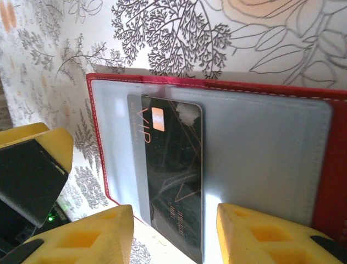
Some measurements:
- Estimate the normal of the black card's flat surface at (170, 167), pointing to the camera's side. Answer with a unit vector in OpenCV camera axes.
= (-0.71, 0.27, -0.66)
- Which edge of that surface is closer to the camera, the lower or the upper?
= Upper
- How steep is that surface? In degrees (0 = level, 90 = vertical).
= 2 degrees
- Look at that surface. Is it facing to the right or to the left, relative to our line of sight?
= Left
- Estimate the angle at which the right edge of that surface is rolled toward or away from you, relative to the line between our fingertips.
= Toward by 46 degrees
